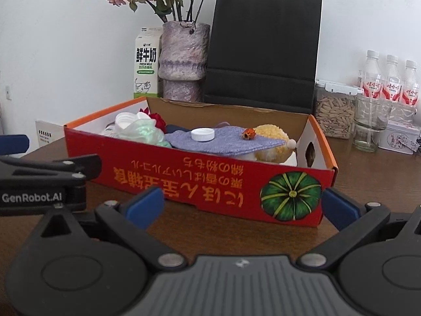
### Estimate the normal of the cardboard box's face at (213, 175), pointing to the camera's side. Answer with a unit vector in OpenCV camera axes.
(-0.27, 0.43, -0.86)

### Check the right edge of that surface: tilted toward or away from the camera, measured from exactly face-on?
toward the camera

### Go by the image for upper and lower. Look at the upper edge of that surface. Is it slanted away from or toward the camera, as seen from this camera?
toward the camera

